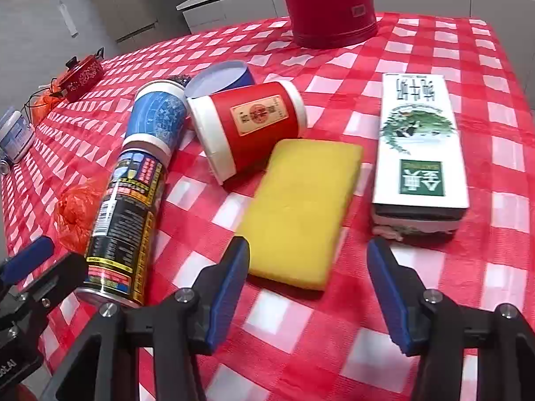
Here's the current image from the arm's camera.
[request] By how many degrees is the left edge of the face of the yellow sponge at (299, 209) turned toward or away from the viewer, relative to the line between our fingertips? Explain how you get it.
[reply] Normal (right, down, forward): [-0.31, -0.53, -0.79]
Line between the fingertips: [0.99, 0.01, -0.14]
Result: away by 11°
